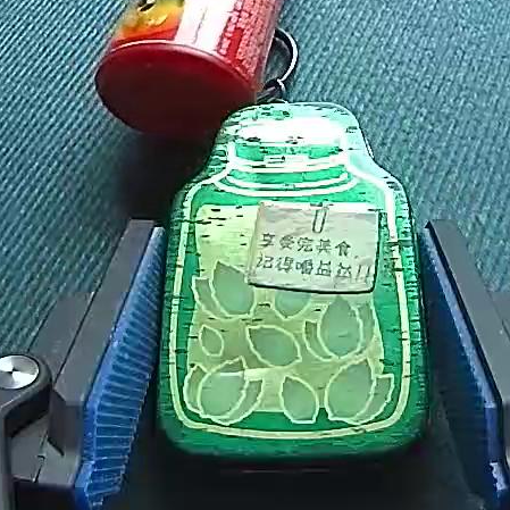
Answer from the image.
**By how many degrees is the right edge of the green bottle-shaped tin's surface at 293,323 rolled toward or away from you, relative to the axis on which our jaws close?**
toward me by 4°

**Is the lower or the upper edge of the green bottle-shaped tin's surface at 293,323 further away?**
the upper edge

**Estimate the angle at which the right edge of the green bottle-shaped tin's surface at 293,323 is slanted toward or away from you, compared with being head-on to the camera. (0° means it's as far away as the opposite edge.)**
toward me by 4°

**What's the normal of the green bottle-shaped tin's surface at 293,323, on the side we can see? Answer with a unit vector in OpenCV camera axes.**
(-0.11, -0.40, -0.91)

